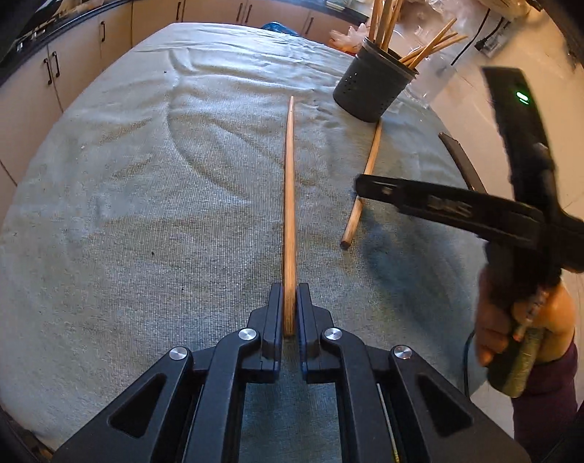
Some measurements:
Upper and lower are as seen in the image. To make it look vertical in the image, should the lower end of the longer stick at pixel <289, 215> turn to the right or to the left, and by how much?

0°

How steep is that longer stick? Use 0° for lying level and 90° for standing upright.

3°

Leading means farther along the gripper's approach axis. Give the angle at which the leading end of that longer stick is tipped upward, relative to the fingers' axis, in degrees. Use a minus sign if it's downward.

45

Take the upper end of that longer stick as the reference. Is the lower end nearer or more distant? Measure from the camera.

nearer

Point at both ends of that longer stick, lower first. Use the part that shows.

<289, 335> and <289, 96>

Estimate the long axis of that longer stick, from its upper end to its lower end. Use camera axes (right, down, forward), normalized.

x=0.00, y=0.87, z=-0.49

